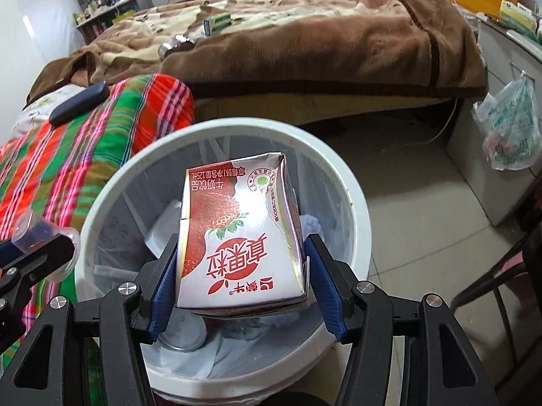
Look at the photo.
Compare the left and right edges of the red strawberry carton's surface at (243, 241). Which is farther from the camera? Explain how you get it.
Normal (right, down, forward): x=-0.10, y=-0.53, z=-0.84
Result: Left

